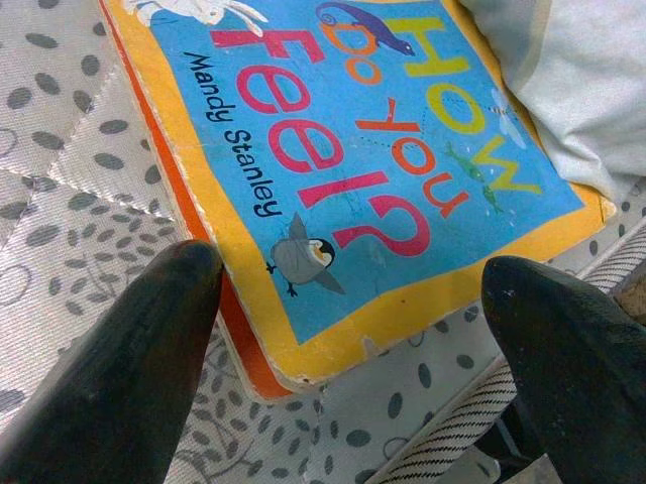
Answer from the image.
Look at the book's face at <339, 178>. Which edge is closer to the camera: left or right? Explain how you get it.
Normal (right, down, forward): (0.36, -0.39, -0.85)
Result: Left.

